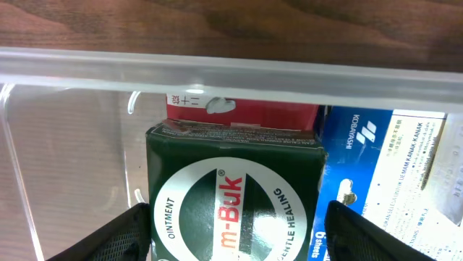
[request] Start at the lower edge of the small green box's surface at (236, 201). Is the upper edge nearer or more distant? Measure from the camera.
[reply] nearer
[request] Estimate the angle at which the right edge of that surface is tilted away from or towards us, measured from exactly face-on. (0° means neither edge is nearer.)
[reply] towards by 4 degrees
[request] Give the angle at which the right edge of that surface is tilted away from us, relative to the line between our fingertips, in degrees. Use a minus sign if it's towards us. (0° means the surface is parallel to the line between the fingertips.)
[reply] -4
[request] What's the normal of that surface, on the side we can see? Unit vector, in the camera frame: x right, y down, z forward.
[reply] x=-0.08, y=0.26, z=-0.96
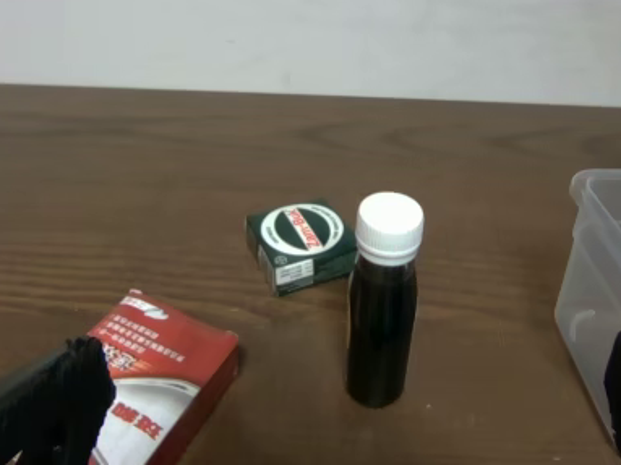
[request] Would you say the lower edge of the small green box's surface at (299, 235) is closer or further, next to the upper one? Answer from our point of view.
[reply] closer
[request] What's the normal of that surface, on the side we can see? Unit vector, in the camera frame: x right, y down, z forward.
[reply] x=0.04, y=-0.73, z=-0.68
